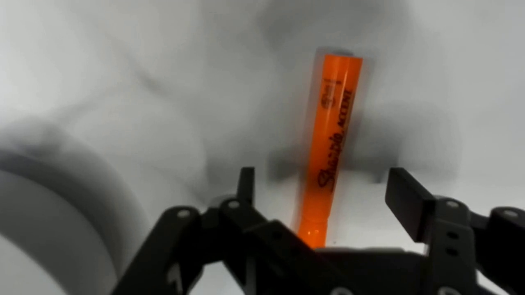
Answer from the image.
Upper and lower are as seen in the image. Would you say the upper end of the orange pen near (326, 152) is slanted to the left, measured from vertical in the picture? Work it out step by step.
Ends: upper (343, 55); lower (308, 247)
Result: no

